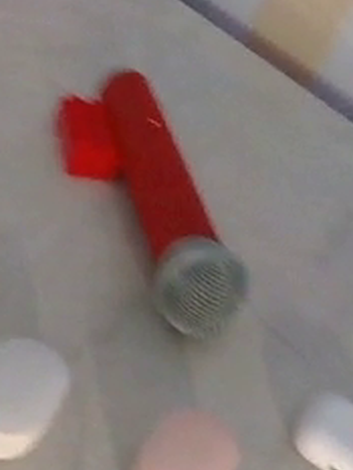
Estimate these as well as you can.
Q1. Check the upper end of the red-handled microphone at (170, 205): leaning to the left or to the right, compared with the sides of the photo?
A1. Left

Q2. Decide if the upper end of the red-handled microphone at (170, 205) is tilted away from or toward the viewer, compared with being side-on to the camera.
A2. Away

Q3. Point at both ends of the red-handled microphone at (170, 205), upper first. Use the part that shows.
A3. (118, 73) and (219, 333)

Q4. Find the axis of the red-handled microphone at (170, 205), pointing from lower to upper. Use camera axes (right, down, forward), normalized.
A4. [-0.25, -0.64, 0.73]

